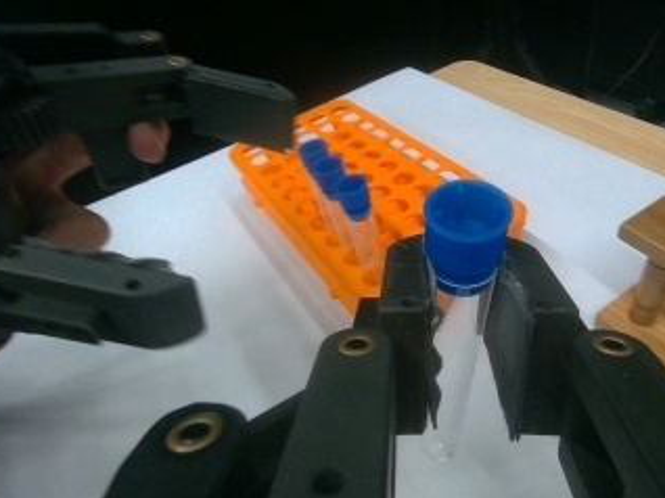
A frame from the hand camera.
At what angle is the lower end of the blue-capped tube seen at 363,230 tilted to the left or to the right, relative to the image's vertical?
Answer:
14° right
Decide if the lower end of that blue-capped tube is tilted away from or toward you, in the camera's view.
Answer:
away
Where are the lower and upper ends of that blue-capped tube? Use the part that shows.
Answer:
376,283 and 349,175
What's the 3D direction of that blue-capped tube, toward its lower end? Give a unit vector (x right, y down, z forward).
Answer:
x=0.21, y=0.60, z=0.77
